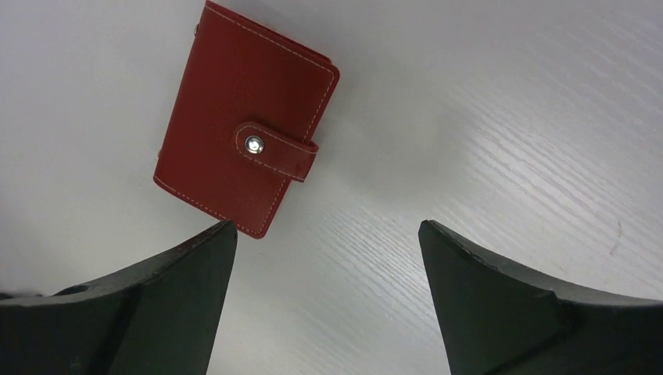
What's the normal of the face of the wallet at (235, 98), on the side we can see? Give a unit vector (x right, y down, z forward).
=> [-0.14, 0.29, -0.95]
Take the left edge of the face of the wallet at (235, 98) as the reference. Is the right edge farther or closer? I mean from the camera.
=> closer
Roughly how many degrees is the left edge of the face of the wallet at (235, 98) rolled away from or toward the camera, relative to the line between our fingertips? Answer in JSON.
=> {"direction": "away", "degrees": 8}
